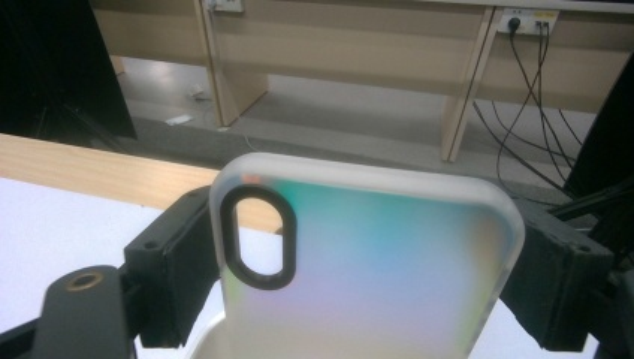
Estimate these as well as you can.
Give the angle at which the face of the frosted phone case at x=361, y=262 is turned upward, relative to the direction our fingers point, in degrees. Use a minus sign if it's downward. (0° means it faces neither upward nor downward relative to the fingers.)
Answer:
-8
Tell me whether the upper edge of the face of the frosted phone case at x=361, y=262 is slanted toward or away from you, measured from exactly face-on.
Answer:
toward me
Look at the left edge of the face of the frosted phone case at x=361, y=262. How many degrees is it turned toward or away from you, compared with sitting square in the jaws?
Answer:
7° away from me
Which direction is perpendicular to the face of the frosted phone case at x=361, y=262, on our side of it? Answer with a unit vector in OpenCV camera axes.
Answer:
[-0.12, 0.43, -0.90]
